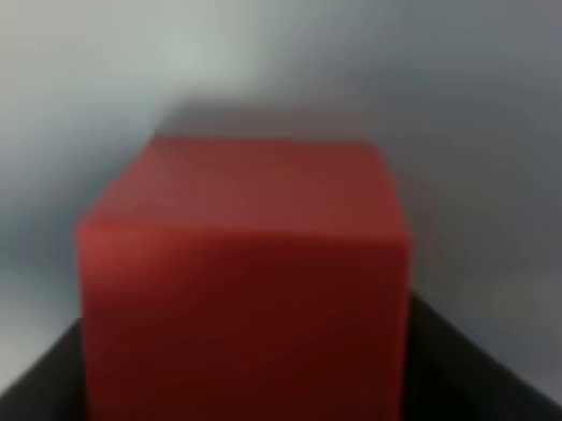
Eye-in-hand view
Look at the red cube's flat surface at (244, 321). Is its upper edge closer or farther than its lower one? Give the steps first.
Normal (right, down, forward): x=0.02, y=0.27, z=-0.96
Result: closer
